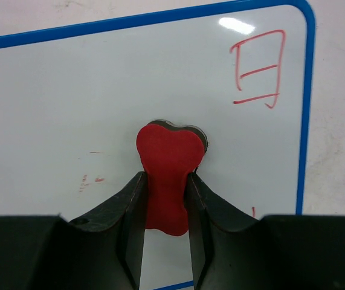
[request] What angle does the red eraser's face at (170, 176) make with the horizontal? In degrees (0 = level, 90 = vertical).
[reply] 28°
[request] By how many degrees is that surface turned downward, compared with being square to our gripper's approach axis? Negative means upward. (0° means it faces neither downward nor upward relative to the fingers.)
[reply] -38
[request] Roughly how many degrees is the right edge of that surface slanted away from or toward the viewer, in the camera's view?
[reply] toward the viewer by 7°
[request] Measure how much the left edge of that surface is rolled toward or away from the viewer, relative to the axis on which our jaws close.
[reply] away from the viewer by 8°
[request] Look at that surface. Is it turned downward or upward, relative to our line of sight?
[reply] downward
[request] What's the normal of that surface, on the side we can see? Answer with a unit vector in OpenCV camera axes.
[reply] [-0.11, 0.20, -0.97]
